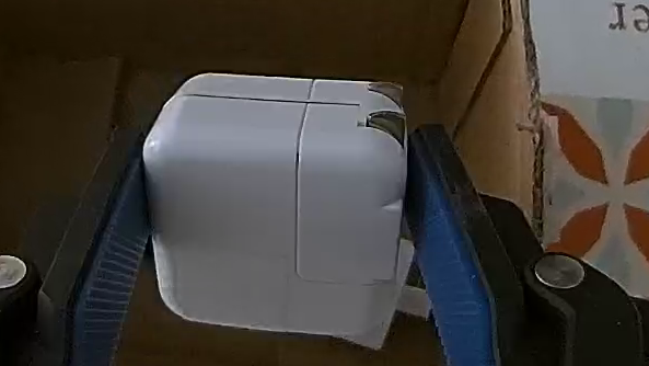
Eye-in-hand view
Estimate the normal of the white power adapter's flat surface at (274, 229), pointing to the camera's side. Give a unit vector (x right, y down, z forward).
(-0.08, 0.38, -0.92)
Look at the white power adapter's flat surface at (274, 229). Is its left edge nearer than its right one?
No
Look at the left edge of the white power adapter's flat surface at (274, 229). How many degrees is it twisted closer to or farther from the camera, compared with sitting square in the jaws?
Farther by 9°
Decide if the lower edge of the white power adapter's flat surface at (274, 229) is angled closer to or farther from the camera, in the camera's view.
Farther
